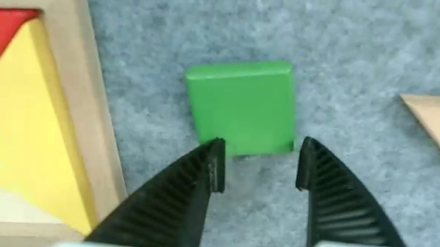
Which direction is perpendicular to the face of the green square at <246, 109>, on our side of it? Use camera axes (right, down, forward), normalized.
(-0.09, 0.57, -0.82)
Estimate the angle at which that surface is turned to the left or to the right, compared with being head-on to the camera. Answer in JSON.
{"direction": "left", "degrees": 2}
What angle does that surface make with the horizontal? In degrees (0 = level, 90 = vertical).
1 degree.
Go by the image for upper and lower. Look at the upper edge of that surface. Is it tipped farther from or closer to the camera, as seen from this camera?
Closer.
